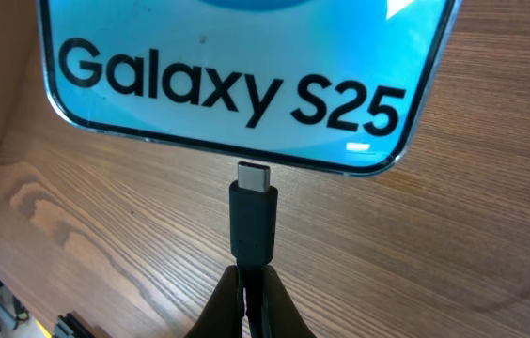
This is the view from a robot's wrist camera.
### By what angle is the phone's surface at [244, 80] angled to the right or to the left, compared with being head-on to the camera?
to the left by 7°

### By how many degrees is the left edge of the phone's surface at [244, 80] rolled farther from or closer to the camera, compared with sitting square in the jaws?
farther from the camera by 5°

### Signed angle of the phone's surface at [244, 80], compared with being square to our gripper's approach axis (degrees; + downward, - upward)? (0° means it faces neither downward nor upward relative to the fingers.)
-5

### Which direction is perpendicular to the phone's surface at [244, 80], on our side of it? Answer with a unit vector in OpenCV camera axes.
(-0.05, 0.33, -0.94)

